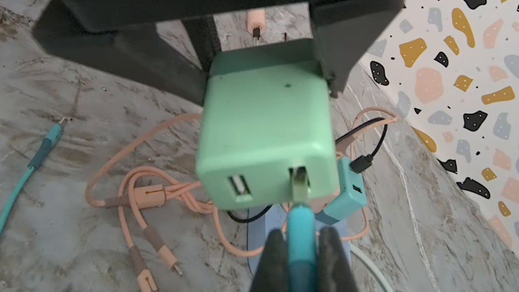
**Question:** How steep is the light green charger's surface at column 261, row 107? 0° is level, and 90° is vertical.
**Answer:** 47 degrees

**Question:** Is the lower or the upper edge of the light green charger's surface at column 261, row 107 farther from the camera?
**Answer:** upper

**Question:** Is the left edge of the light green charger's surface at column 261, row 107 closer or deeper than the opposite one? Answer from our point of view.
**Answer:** deeper

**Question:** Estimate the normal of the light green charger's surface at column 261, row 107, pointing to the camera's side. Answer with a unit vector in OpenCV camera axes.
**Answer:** (-0.22, -0.59, -0.78)

